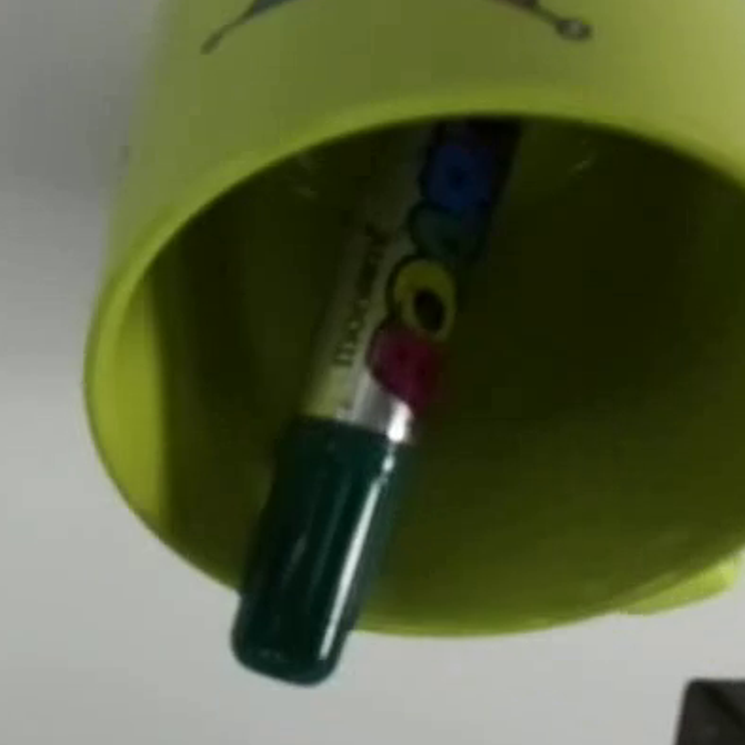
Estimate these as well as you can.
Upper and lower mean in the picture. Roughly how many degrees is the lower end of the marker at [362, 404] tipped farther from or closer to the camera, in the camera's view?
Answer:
closer by 14°
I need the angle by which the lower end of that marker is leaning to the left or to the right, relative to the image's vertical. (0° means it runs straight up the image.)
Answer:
left by 17°
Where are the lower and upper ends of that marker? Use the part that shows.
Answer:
[276, 678] and [454, 109]
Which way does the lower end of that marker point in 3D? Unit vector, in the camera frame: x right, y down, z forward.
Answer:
(-0.27, 0.93, -0.25)
